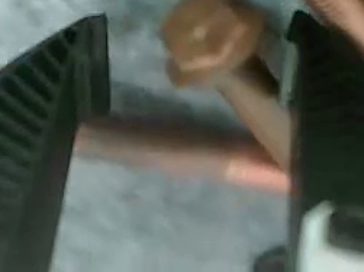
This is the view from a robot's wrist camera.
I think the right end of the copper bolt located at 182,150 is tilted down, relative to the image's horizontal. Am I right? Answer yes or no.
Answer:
yes
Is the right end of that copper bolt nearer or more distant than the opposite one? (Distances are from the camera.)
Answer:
more distant
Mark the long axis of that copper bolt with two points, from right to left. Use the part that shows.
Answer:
290,172 and 77,130
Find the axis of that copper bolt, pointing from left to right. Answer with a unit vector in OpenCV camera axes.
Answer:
x=0.97, y=0.17, z=0.16
